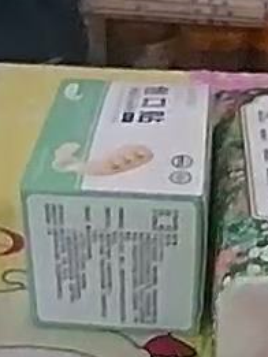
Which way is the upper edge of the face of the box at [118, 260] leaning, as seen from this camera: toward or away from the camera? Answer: toward
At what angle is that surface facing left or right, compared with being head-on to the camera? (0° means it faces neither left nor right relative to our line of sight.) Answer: 6° left
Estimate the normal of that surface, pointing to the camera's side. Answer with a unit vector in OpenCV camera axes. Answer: x=-0.07, y=0.54, z=-0.84
